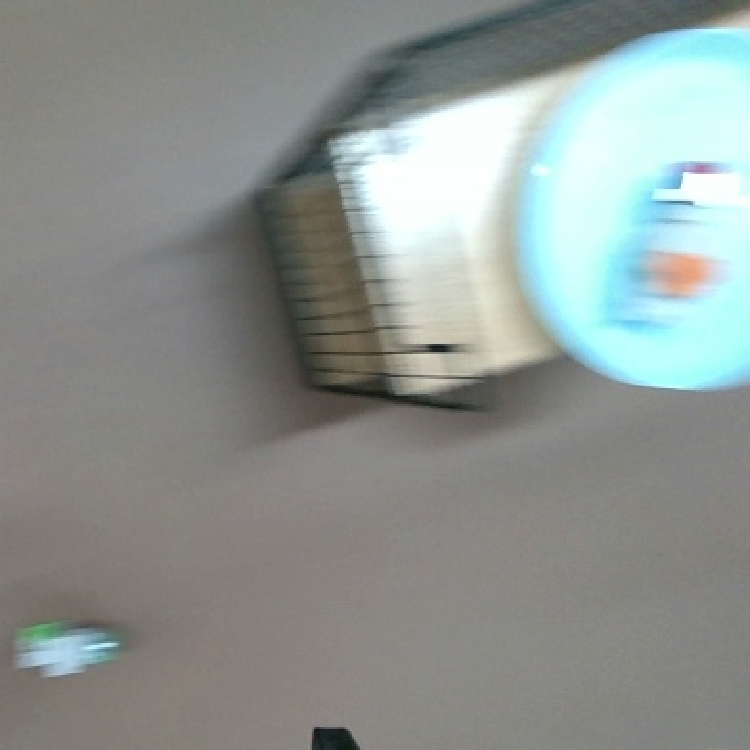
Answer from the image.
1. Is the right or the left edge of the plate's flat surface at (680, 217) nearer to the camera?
left
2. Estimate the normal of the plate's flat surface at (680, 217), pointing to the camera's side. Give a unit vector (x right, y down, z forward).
[0.38, 0.05, -0.92]
